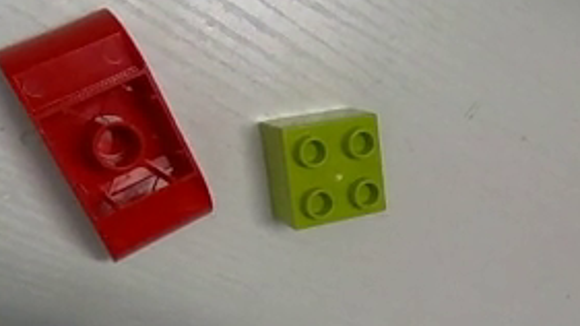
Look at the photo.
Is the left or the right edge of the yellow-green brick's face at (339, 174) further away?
the right edge

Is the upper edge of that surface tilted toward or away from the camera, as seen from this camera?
toward the camera

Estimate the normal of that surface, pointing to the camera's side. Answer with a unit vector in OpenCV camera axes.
(0.33, 0.13, -0.93)

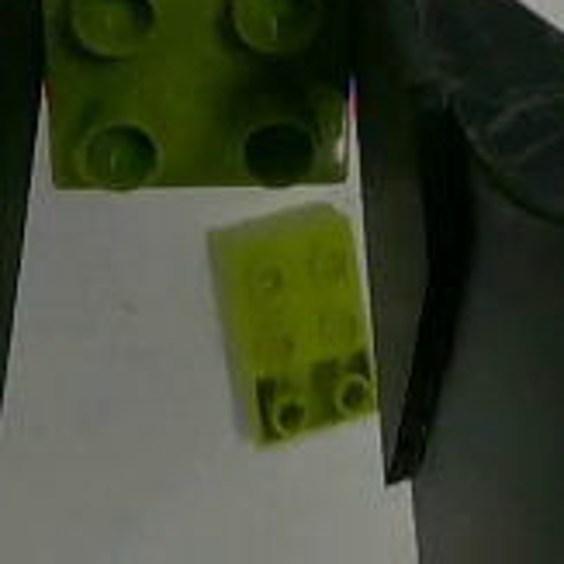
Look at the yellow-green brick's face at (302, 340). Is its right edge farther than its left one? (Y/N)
Y

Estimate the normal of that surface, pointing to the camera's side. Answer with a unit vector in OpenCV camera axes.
(0.29, 0.27, -0.92)

